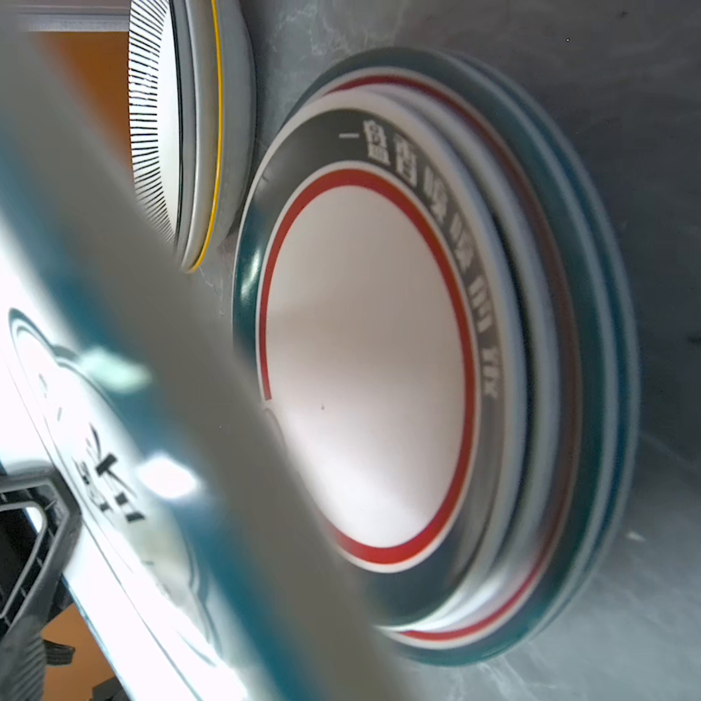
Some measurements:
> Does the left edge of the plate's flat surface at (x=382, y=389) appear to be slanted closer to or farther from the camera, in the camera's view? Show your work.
Normal (right, down, forward): [-0.85, 0.07, -0.52]
Result: farther from the camera
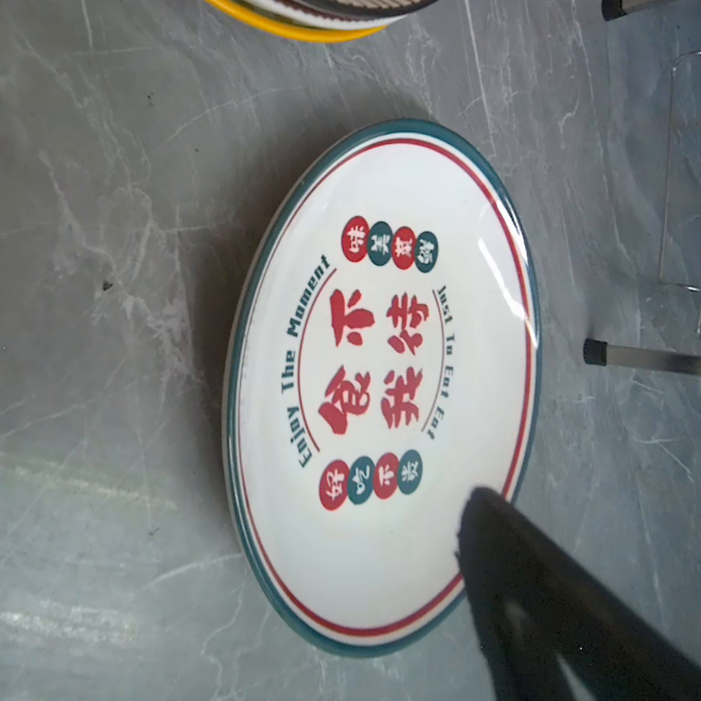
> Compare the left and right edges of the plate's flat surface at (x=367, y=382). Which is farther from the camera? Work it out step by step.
Normal (right, down, forward): [0.73, 0.16, -0.67]
Result: the right edge
